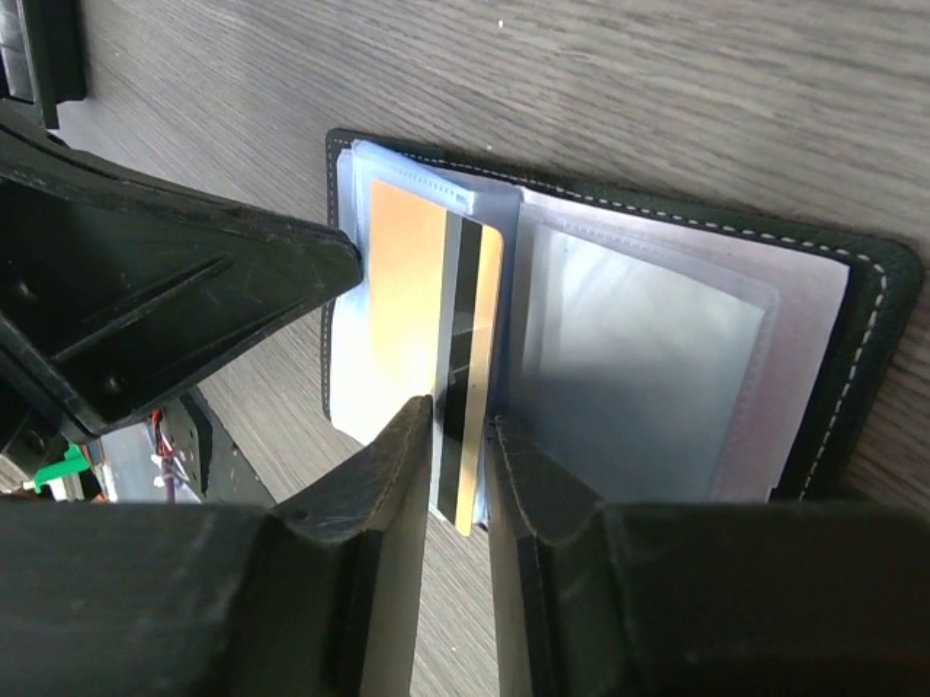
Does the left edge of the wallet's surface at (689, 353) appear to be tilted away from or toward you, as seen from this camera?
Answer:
away
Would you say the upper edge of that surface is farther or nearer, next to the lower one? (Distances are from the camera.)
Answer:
nearer
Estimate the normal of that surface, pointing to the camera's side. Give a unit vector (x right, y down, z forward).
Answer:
x=-0.71, y=0.24, z=-0.66
